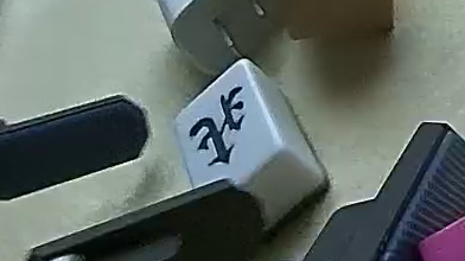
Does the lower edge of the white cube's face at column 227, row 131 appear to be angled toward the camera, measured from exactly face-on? Yes
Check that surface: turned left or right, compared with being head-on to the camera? Left
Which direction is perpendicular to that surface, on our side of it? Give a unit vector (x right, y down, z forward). [-0.65, -0.45, -0.61]
